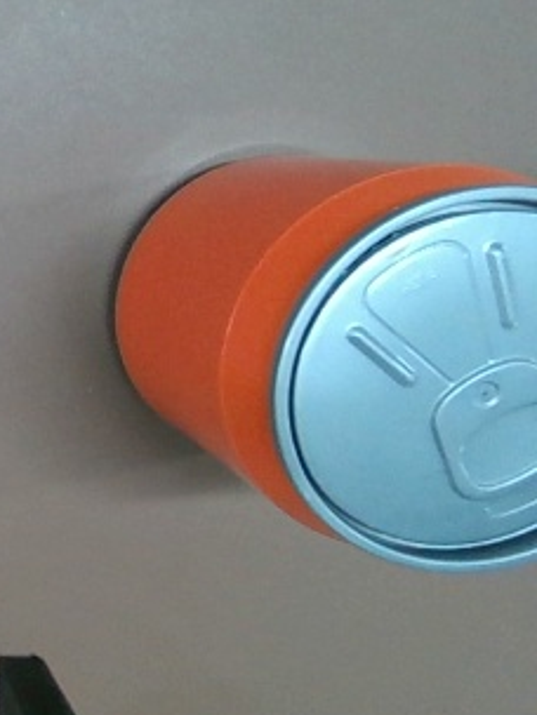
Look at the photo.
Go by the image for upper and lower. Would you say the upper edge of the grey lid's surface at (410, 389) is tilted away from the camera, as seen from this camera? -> no
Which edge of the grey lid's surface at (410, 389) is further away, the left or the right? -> right
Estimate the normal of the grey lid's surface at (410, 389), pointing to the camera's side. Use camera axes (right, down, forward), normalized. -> [0.38, 0.22, -0.90]
